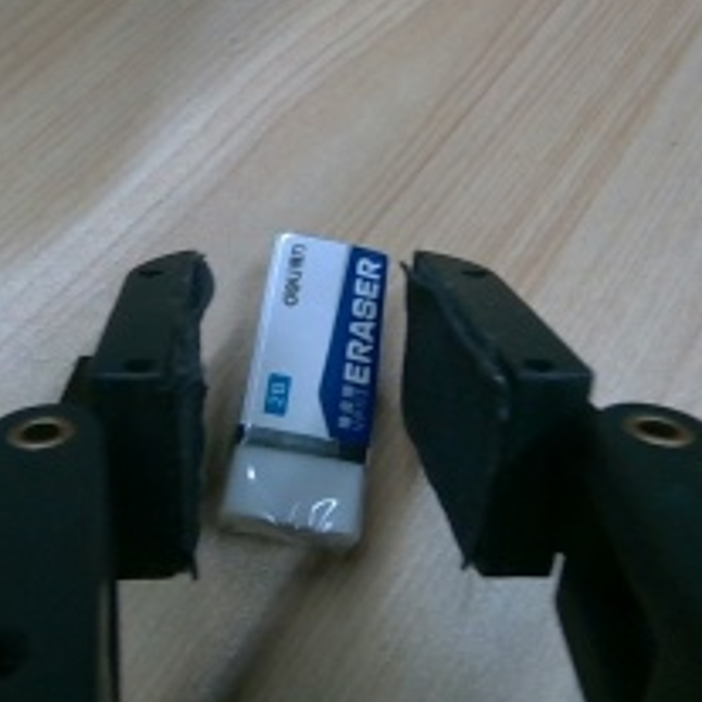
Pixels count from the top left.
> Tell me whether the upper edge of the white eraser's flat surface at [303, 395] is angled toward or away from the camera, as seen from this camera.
away
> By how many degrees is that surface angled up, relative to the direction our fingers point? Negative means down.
42
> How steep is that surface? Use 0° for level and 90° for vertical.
1°
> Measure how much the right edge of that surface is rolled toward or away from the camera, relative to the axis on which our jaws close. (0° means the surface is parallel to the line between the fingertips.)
4° away
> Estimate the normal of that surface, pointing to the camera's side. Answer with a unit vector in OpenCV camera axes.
x=0.19, y=-0.40, z=-0.90
